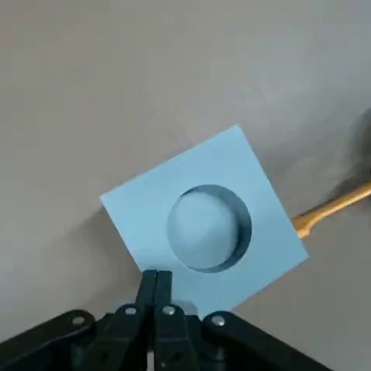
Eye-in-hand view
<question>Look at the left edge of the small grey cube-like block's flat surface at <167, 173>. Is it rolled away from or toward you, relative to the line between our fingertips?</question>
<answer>Toward</answer>
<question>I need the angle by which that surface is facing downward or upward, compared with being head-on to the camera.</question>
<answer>Up by 7°</answer>
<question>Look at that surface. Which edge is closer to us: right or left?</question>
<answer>Left</answer>
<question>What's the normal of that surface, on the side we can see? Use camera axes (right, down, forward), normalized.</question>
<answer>(0.21, -0.09, -0.97)</answer>
